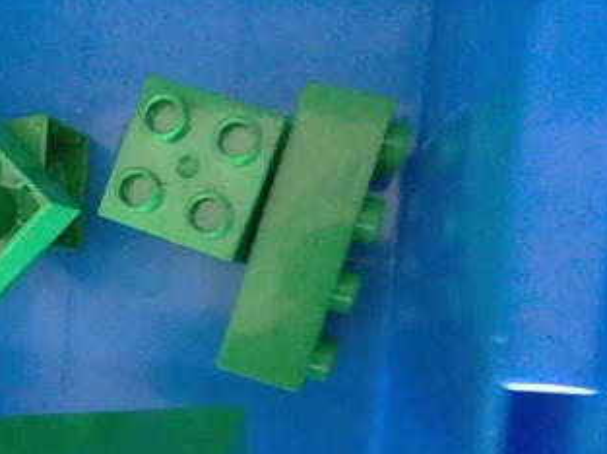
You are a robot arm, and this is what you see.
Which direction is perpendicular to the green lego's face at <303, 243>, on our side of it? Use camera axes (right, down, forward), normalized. (-0.02, -0.05, -1.00)
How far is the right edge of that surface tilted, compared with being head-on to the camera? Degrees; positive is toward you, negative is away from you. 1
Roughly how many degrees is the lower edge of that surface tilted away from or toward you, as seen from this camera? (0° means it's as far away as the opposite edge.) 1° toward.
